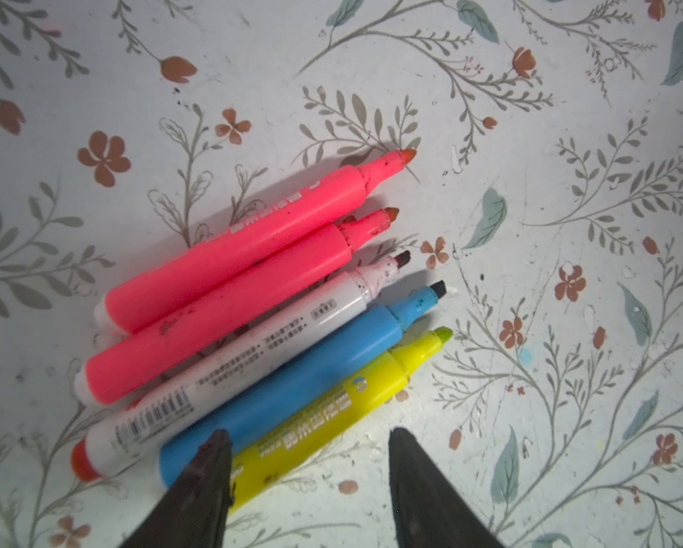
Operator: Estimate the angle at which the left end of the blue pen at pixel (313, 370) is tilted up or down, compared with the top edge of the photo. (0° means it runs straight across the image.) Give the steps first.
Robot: Ends: left (156, 469); right (445, 286)
Result: 32 deg down
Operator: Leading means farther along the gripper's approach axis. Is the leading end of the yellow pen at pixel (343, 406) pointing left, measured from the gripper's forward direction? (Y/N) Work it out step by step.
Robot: Ends: right (449, 328); left (223, 493)
Axis, left to right (right, down, forward): x=0.83, y=-0.50, z=0.23
Fingers: x=-0.09, y=-0.46, z=0.88
Result: N
